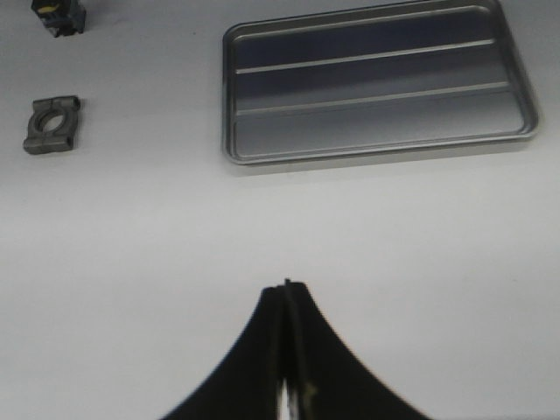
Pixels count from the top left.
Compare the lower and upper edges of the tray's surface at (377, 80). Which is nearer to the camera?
lower

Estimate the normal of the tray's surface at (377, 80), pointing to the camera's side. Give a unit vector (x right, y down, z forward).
x=-0.12, y=-0.41, z=-0.91

